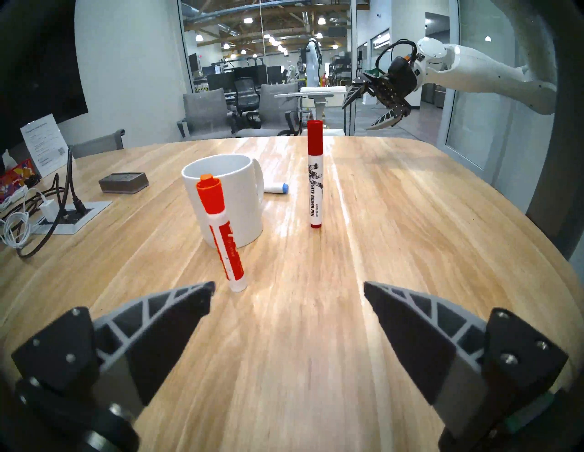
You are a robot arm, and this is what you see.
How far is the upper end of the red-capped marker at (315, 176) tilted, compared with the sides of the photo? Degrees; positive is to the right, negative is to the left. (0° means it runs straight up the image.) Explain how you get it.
Ends: upper (315, 120); lower (316, 228)
Result: 0
